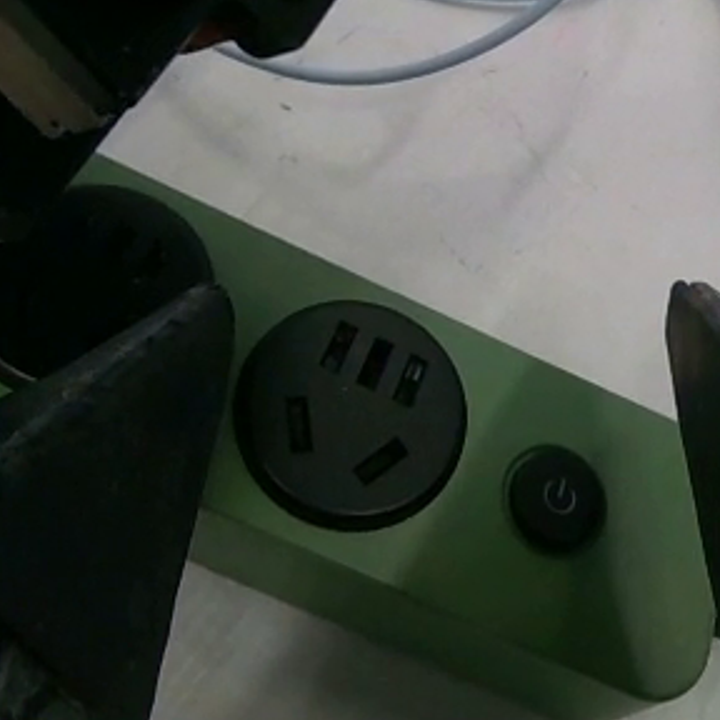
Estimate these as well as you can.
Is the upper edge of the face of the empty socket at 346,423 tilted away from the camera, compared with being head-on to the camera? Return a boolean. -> true
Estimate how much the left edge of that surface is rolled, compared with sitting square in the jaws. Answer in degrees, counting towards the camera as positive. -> 17
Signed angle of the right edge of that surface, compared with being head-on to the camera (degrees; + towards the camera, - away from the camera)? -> -10
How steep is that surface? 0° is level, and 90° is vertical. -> 2°
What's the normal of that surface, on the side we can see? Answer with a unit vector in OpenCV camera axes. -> (0.18, -0.40, -0.90)
